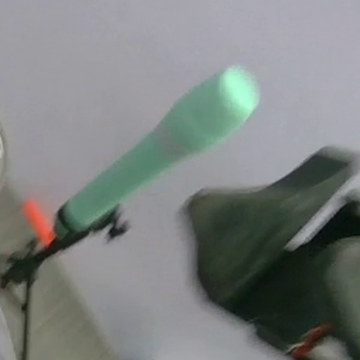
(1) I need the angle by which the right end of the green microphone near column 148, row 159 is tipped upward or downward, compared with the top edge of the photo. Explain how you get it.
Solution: Ends: right column 253, row 78; left column 55, row 230
Result: Up by 38 degrees
